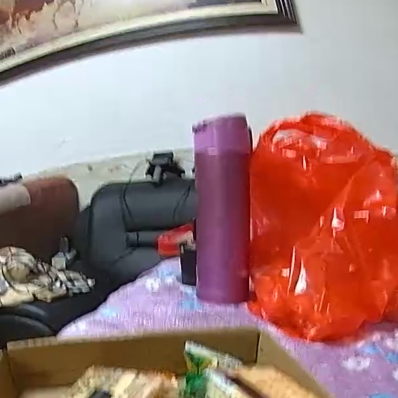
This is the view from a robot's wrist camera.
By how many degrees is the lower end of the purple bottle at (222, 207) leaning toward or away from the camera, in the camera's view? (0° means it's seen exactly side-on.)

3 degrees toward the camera.

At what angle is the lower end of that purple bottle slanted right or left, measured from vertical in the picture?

2 degrees left.

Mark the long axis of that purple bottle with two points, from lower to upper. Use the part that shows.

(217, 303) and (223, 113)

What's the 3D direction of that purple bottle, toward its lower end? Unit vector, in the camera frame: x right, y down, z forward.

(-0.04, 1.00, -0.06)

